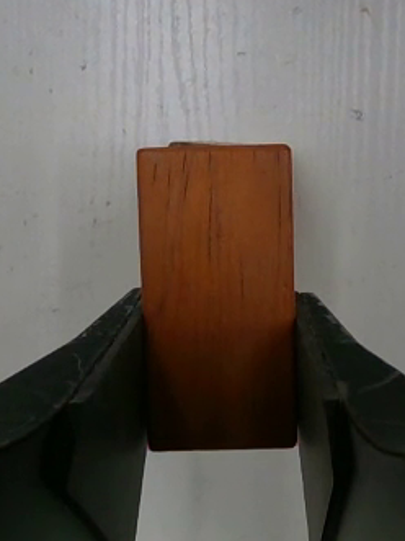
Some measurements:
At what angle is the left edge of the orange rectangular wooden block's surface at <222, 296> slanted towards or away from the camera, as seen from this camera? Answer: 4° away
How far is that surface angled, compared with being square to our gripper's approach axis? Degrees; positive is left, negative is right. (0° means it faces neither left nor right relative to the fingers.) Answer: 3
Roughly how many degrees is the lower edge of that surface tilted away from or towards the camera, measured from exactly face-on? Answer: 12° away
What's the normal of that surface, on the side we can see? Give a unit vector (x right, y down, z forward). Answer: x=-0.11, y=0.16, z=-0.98
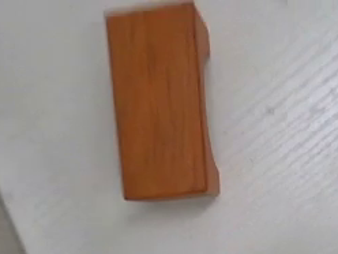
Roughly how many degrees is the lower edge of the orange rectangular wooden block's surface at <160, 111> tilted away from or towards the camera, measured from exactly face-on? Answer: 10° towards
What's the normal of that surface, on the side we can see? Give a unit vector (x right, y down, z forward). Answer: x=-0.22, y=-0.14, z=-0.97
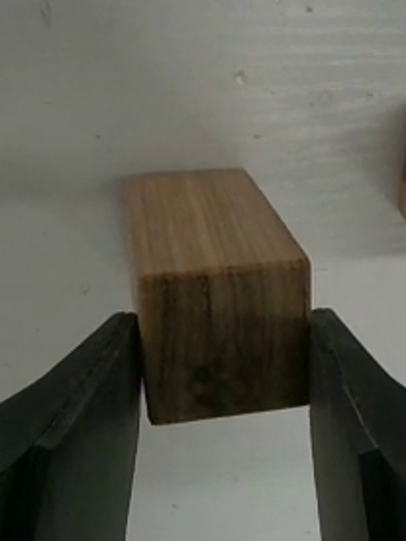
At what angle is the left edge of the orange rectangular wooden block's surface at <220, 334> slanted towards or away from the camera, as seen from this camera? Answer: 6° towards
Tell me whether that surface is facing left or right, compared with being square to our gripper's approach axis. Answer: Right
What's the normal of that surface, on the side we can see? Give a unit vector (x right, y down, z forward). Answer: x=0.07, y=0.36, z=-0.93
